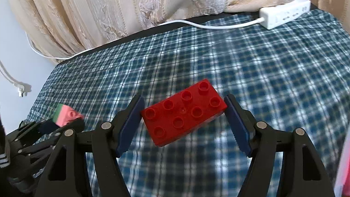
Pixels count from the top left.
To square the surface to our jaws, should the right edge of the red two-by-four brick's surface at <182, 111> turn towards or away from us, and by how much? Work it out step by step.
Normal (right, down, forward): x=-0.08, y=-0.33, z=-0.94
Line between the fingertips: x=1.00, y=0.01, z=-0.07
Result: Turn it 1° away from us

